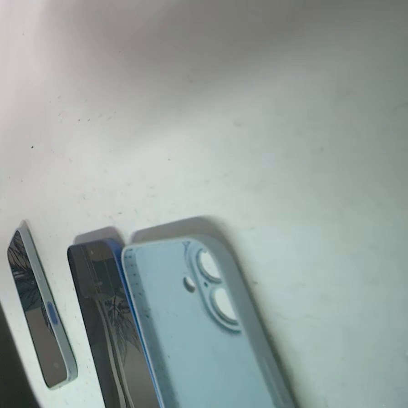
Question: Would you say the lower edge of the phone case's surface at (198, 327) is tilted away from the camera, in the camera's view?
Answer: yes

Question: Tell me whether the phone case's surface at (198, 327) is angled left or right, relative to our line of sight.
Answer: left

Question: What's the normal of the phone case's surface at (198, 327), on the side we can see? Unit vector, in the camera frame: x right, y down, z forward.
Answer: x=-0.63, y=0.15, z=-0.76

